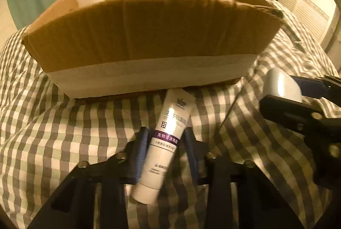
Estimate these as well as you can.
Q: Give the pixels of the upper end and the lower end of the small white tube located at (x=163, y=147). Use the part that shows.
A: (x=183, y=89) and (x=141, y=202)
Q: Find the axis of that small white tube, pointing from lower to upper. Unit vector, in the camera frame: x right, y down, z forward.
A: (0.32, -0.88, 0.35)
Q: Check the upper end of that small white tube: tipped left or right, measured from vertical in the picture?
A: Right.
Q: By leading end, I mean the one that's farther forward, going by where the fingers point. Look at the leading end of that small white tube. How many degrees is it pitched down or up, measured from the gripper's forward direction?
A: Up by 47 deg.
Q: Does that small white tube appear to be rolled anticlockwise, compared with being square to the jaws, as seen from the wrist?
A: No.
